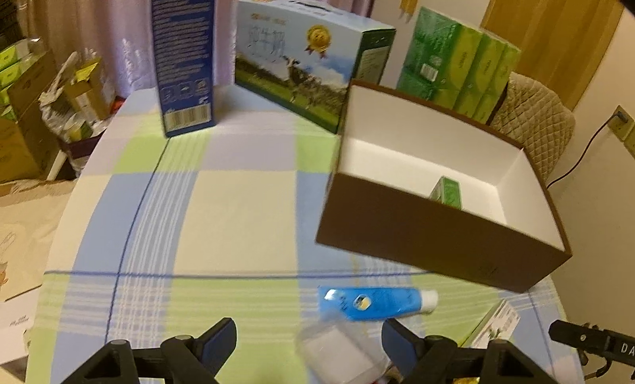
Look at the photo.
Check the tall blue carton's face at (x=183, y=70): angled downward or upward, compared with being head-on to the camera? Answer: Down
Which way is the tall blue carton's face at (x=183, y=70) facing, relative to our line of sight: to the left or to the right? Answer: Right
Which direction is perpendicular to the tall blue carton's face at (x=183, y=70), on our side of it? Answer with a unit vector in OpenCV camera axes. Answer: [0.49, 0.69, -0.53]
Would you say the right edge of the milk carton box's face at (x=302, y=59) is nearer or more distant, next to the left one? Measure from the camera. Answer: Nearer
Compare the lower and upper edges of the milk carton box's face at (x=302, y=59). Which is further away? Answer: Lower
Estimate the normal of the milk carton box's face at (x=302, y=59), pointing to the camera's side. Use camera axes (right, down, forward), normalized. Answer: [-0.59, 0.50, -0.63]
